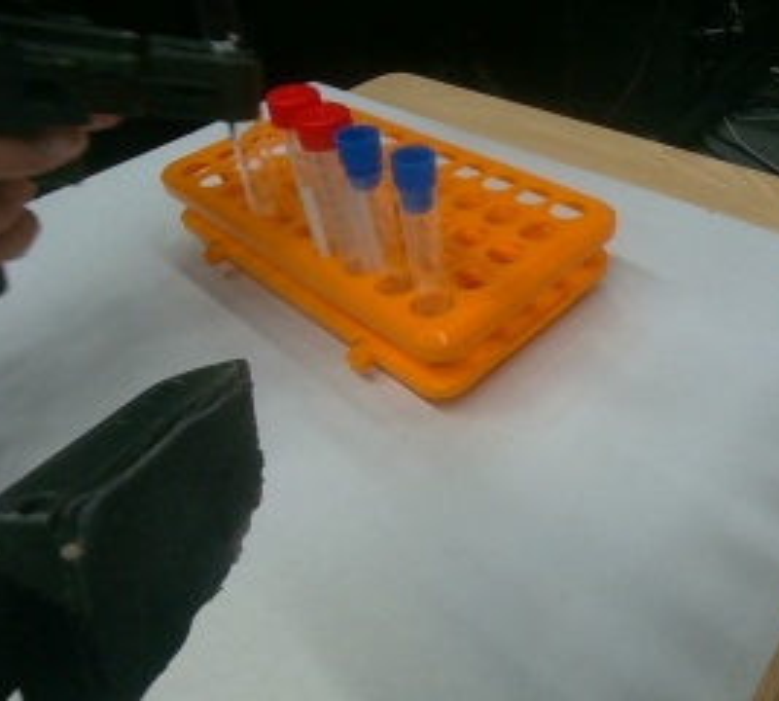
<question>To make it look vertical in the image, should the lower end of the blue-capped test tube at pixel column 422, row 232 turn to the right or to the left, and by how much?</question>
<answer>turn it left by 8 deg</answer>
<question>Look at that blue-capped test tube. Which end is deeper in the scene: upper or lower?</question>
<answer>lower</answer>
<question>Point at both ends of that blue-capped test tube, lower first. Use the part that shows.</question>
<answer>column 434, row 314 and column 409, row 146</answer>
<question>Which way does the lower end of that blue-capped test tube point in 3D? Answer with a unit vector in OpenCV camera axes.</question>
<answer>x=0.16, y=0.70, z=0.70</answer>
